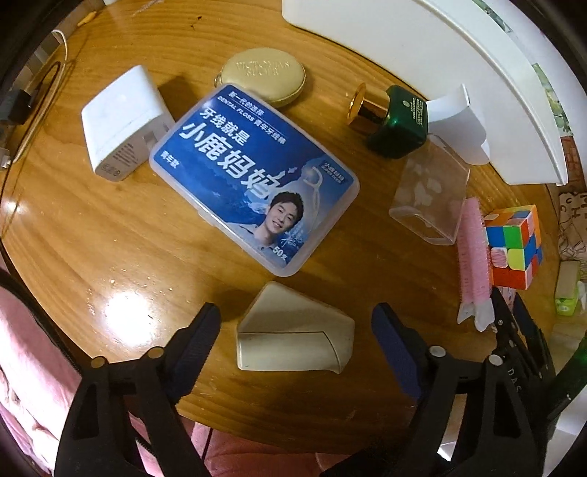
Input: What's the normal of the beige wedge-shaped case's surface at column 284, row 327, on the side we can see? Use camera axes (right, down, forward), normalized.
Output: (0.14, -0.18, -0.97)
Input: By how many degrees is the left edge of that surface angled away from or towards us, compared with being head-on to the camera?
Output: 6° towards.
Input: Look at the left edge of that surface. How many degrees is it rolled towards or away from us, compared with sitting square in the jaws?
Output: 7° towards.
